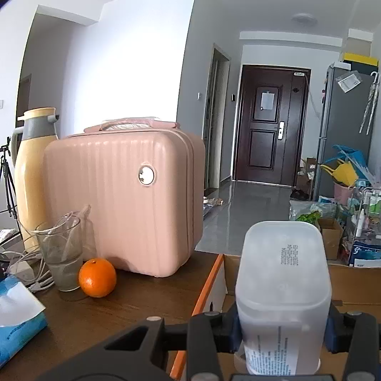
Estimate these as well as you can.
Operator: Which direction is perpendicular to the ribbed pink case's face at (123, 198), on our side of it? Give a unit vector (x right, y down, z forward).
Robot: (-0.33, 0.23, -0.91)
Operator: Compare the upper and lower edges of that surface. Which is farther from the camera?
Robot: Lower.
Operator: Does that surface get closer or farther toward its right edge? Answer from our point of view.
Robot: Closer.
